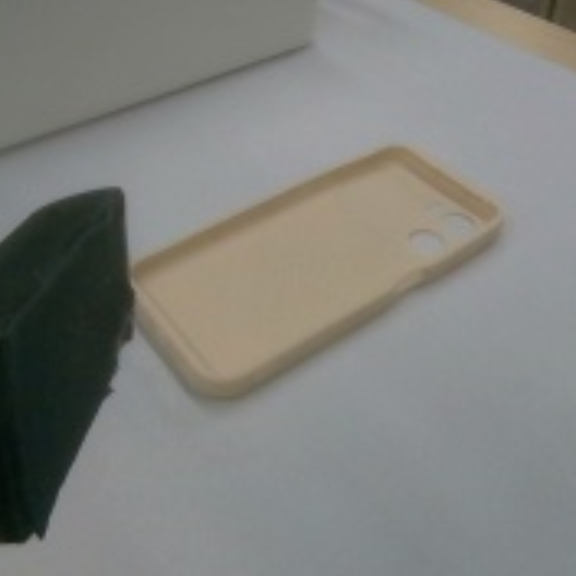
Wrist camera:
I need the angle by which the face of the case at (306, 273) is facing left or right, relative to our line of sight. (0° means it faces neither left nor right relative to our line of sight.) 2° right.
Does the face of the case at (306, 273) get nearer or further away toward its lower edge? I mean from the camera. Nearer.
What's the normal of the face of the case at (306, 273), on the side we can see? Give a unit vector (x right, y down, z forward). (0.00, -0.69, -0.72)
